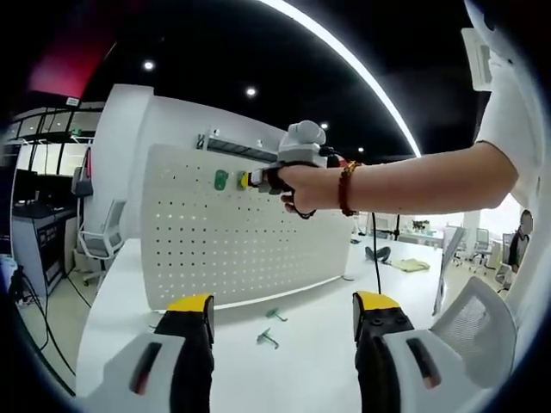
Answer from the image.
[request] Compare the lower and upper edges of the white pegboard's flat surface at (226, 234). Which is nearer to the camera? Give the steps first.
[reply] Normal (right, down, forward): [0.58, 0.07, -0.81]
Result: upper
